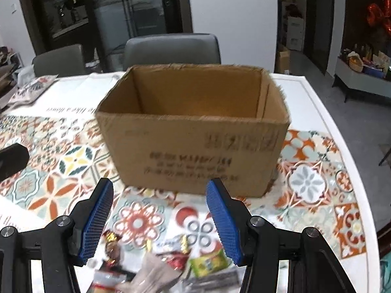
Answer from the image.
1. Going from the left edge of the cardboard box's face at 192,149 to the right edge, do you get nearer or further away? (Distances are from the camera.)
Nearer.
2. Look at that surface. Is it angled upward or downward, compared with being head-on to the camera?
Down.
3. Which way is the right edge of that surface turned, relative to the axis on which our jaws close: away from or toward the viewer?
Toward.
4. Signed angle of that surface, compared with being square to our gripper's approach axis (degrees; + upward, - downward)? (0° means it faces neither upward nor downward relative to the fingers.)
-27
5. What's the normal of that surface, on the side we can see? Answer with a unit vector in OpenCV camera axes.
(-0.11, 0.72, -0.69)
